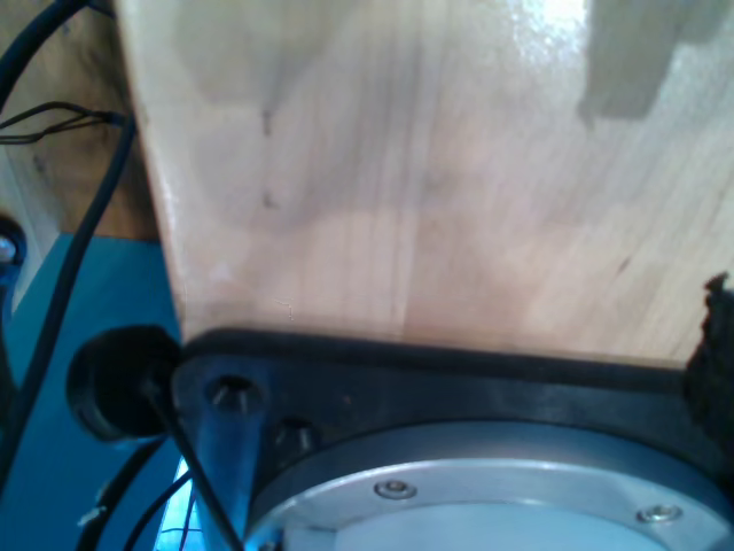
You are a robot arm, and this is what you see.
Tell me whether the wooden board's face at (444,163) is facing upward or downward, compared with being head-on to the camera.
down
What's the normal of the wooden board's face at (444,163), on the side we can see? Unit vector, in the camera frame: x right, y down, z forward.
(-0.06, 0.70, -0.72)
